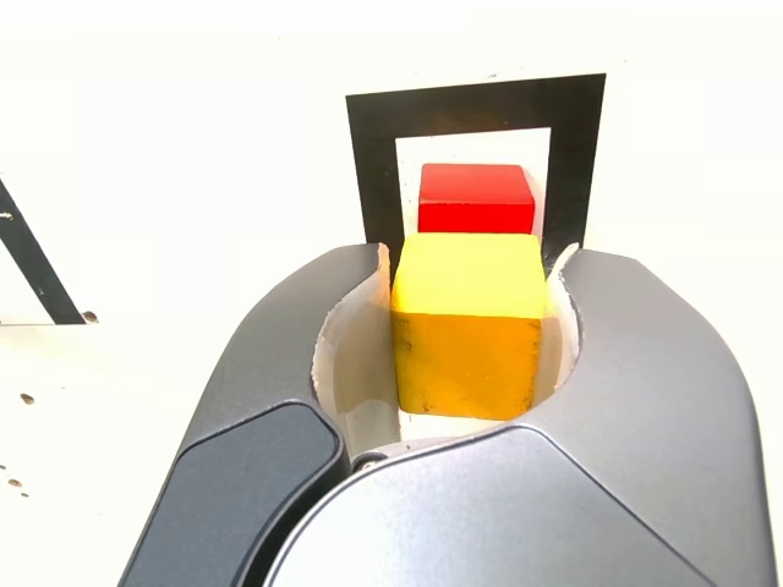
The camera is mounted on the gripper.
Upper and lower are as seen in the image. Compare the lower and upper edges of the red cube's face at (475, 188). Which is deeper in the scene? upper
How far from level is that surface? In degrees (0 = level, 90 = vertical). 88°
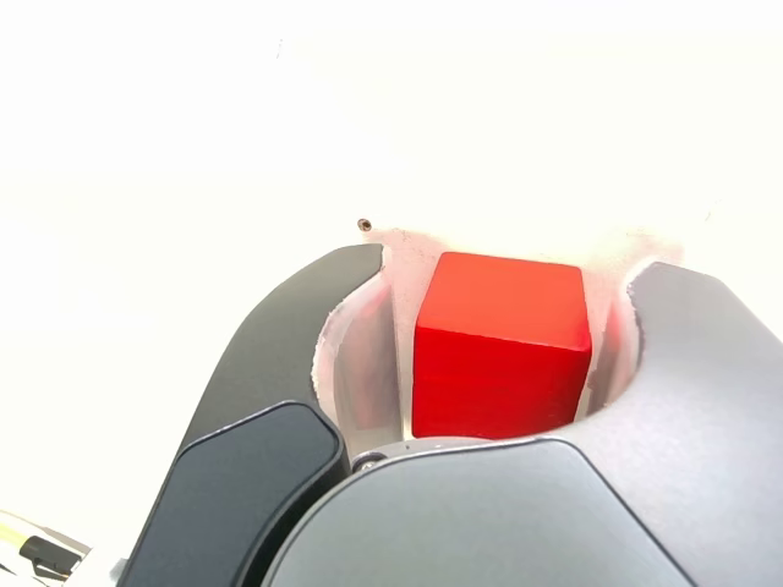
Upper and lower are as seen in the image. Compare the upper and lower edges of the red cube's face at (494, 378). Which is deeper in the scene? lower
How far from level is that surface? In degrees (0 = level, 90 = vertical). 2°
